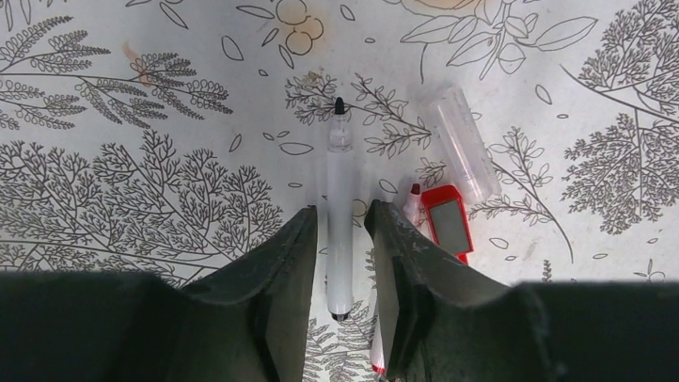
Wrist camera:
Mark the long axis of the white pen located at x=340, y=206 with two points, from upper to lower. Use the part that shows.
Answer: x=340, y=97 and x=339, y=321
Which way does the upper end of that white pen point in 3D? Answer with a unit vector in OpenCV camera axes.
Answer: (0.00, -0.91, -0.42)
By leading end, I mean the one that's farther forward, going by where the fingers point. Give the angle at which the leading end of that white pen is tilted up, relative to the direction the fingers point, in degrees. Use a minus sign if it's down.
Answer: 60
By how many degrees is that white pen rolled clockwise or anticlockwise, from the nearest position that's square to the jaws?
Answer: 1° clockwise
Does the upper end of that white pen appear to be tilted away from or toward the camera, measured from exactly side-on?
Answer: toward
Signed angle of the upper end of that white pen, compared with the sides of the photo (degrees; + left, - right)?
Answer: 0
